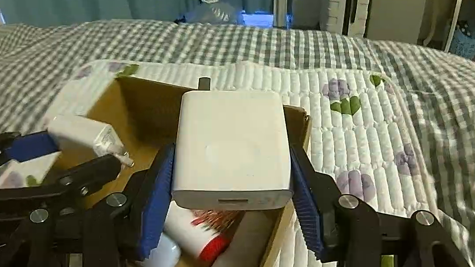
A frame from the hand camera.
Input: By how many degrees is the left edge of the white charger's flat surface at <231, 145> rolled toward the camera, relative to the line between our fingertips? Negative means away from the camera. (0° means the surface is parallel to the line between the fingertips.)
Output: -1
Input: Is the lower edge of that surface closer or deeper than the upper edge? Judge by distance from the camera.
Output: Closer.
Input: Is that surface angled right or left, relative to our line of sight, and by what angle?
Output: Left by 1°.
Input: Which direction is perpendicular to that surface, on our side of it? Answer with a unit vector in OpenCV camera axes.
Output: x=0.01, y=-0.42, z=-0.91
